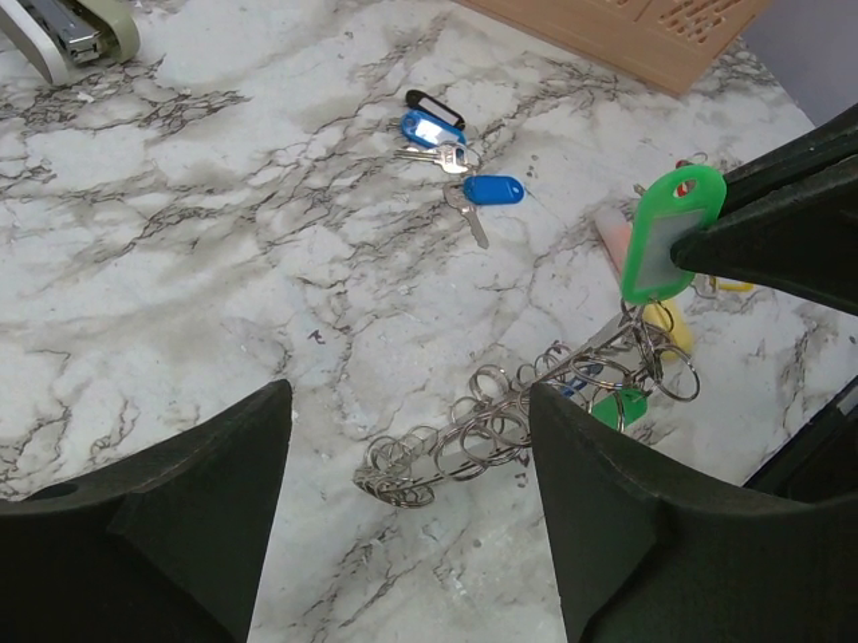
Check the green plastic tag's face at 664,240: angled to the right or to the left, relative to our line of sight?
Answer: To the right
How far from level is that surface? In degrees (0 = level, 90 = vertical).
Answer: 73°
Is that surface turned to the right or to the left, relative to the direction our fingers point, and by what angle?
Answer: 7° to the right
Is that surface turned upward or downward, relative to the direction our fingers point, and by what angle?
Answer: 1° downward
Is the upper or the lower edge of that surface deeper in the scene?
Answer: The lower edge
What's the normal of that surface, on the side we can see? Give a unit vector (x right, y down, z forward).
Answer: x=0.11, y=0.76, z=-0.64
